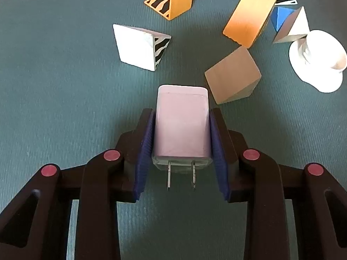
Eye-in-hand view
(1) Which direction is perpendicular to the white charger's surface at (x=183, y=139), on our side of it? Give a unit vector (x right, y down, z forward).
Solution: x=0.03, y=-0.22, z=-0.98
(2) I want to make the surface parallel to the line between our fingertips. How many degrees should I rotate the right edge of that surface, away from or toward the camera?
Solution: turn it toward the camera by 3°
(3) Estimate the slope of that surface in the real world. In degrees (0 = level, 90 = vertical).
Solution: 8°
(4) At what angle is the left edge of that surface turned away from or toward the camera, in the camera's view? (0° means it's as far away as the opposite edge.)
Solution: toward by 4°
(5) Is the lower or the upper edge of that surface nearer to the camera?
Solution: lower
